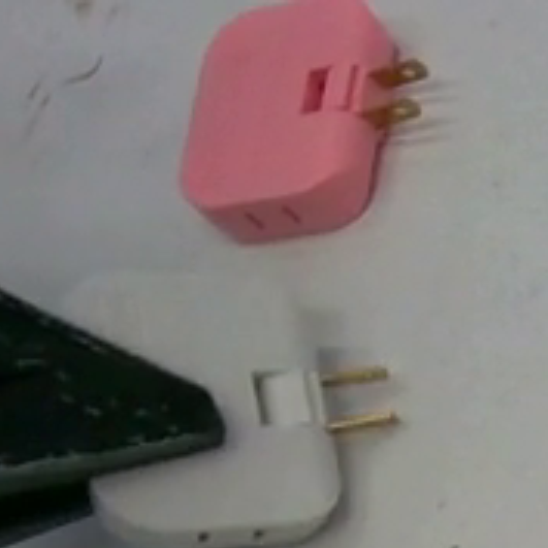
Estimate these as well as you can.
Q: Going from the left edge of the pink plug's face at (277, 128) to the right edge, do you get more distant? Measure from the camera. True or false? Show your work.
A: Normal (right, down, forward): x=-0.59, y=-0.50, z=-0.64
Result: false
